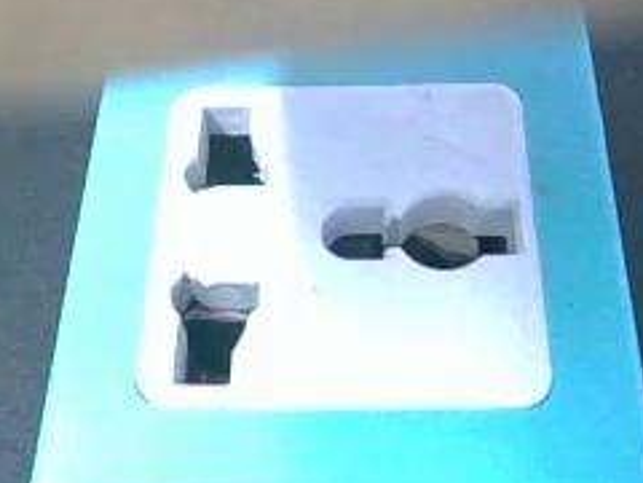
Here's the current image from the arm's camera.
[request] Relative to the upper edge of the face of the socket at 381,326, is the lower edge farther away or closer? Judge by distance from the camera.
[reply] Closer
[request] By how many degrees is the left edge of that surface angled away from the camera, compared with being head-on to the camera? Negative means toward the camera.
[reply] 3
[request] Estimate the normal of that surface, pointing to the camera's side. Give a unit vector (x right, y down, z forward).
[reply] x=-0.10, y=-0.53, z=-0.85
